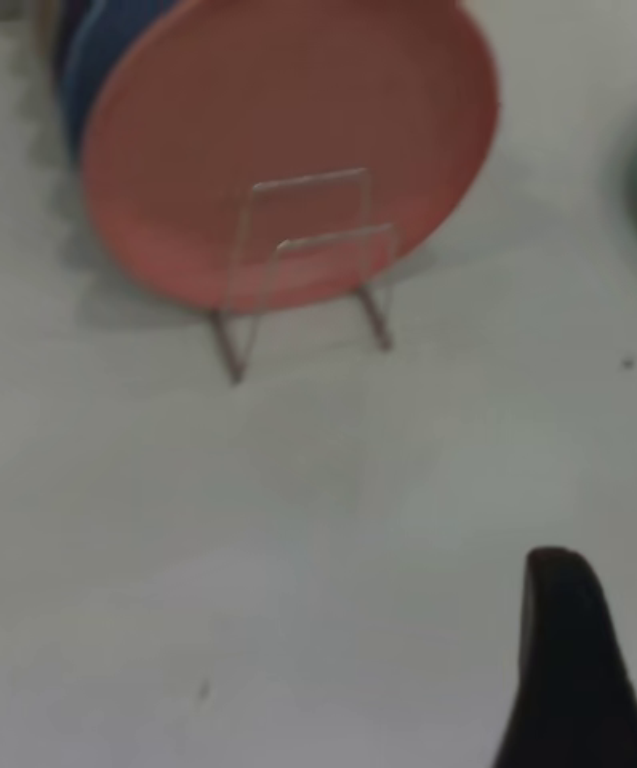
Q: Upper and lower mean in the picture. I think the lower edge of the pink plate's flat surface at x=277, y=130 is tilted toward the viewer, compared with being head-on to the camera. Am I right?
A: no
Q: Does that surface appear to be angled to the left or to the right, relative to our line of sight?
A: to the right
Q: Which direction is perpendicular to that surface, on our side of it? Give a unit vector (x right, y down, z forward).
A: (0.31, 0.80, -0.52)
